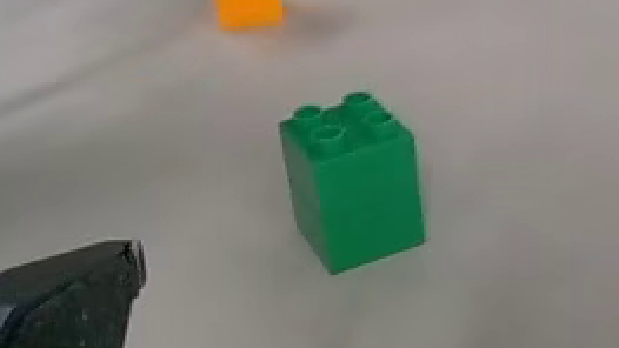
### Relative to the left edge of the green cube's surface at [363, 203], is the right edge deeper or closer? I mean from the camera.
deeper

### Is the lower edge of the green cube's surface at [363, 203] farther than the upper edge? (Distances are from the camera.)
yes

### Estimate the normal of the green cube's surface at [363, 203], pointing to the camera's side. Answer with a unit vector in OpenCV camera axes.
x=0.31, y=0.41, z=-0.86

